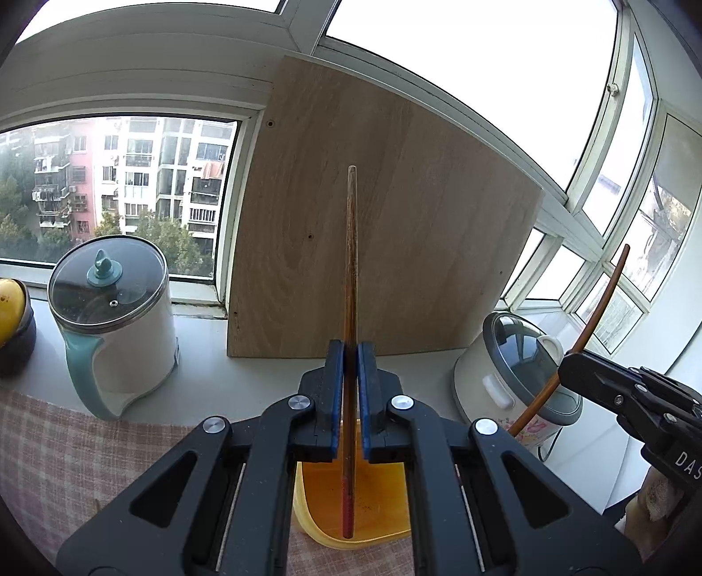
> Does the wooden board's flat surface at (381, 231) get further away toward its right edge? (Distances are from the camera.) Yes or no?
yes
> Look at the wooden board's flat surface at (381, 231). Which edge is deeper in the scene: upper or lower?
lower
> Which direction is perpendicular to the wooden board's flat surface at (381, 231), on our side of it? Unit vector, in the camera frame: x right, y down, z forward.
x=0.35, y=0.52, z=-0.78
